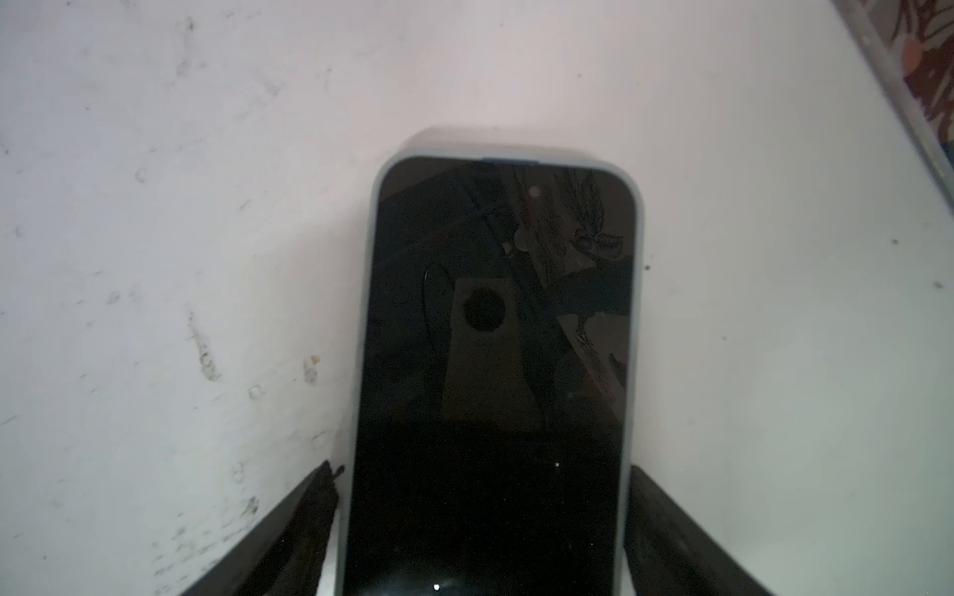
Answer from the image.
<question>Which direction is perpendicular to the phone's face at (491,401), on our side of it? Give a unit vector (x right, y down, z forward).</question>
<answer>x=0.01, y=-0.03, z=-1.00</answer>
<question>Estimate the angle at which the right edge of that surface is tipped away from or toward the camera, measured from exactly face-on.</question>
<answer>3 degrees away from the camera.</answer>
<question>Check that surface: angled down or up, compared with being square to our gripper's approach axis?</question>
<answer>Up.</answer>
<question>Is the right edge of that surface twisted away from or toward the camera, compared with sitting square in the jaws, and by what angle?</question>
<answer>0 degrees.</answer>
